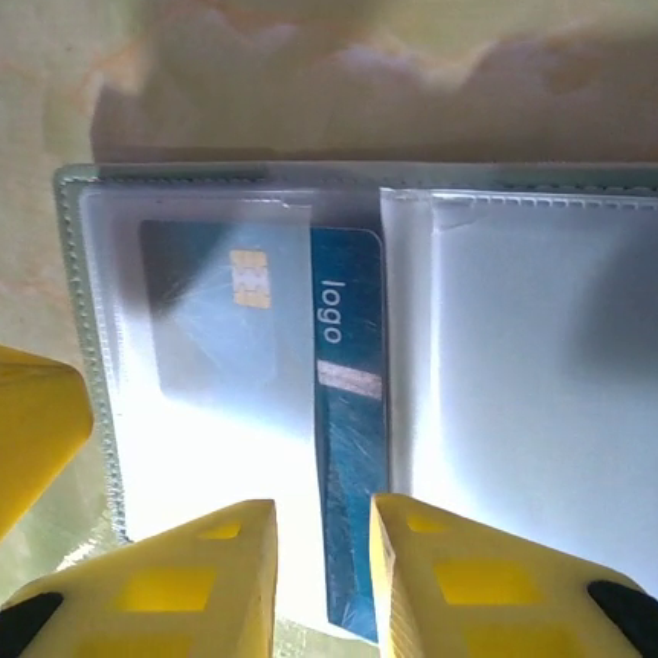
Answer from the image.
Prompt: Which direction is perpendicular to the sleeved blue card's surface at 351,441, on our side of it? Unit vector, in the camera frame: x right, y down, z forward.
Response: x=-0.48, y=0.33, z=-0.81

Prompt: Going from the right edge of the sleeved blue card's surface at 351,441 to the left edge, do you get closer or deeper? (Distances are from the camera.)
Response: deeper

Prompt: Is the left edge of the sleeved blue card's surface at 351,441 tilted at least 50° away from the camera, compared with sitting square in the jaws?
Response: no

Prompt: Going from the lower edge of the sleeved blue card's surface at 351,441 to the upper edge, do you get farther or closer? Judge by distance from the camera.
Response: closer

